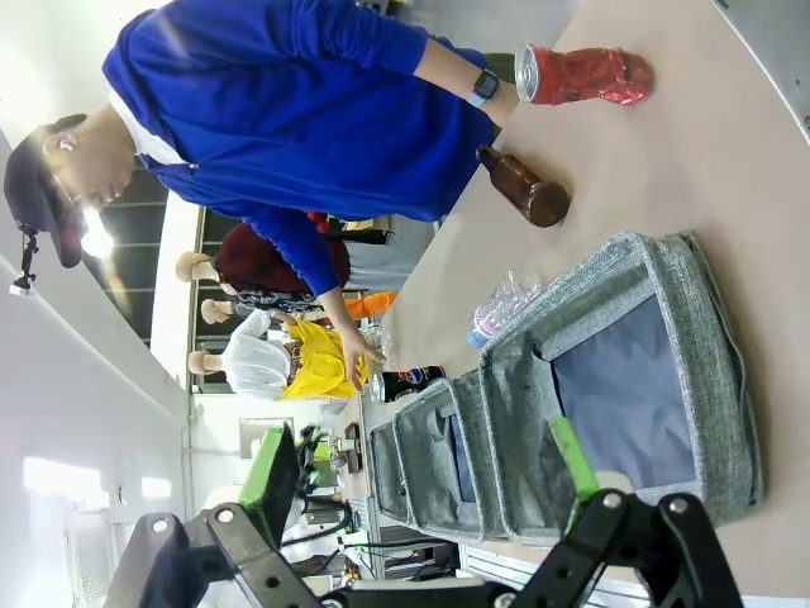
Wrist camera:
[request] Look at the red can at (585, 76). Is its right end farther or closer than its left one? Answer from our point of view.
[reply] Farther.
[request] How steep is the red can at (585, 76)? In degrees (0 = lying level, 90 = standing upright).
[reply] 76°.
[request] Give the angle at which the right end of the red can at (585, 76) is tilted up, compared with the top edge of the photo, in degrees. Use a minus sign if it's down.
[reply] 0
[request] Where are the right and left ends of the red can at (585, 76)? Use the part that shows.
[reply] (655, 78) and (514, 78)
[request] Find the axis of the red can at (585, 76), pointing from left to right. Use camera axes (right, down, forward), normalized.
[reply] [0.97, -0.21, 0.14]
